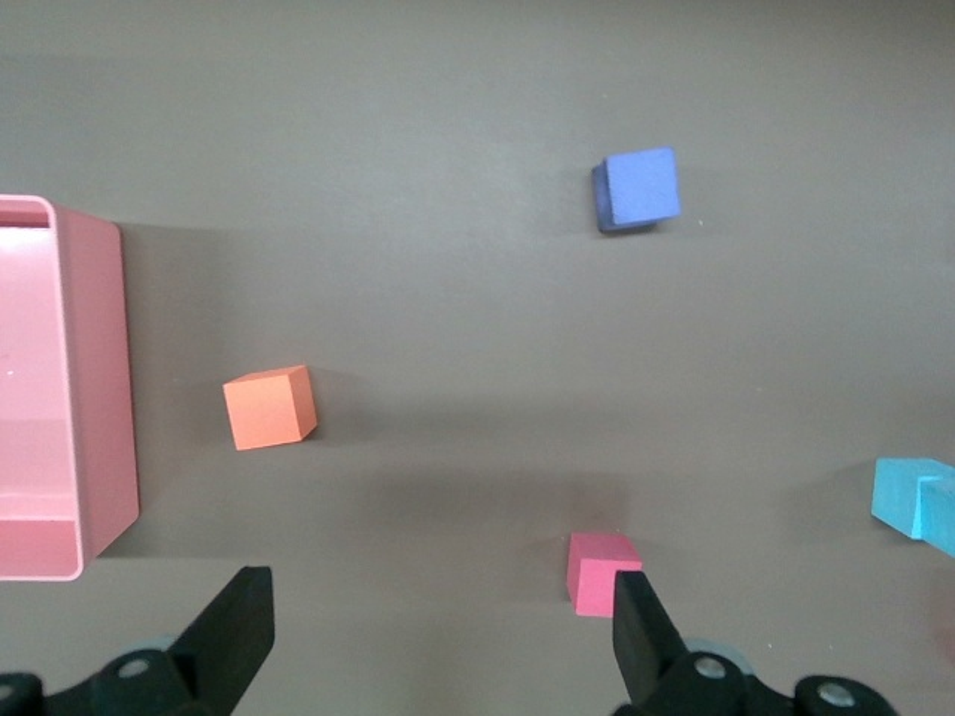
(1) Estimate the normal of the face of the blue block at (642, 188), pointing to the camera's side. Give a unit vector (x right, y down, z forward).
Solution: [-0.06, 0.14, -0.99]
